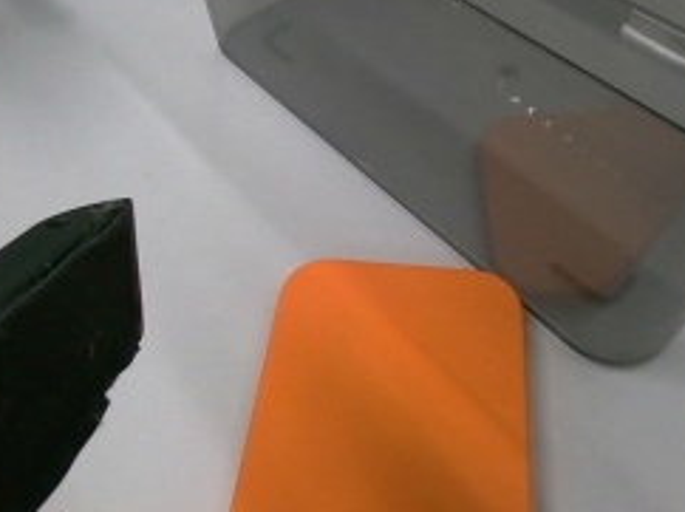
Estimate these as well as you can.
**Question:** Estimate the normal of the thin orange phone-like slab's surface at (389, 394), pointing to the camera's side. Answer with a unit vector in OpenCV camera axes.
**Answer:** [-0.08, -0.53, -0.85]

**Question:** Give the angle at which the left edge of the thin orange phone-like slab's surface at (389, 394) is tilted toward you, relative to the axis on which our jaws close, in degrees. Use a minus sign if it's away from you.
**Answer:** -2

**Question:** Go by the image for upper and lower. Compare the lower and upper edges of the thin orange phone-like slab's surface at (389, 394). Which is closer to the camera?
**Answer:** the lower edge

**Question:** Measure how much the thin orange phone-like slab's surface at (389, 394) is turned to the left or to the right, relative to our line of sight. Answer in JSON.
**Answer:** {"direction": "left", "degrees": 1}

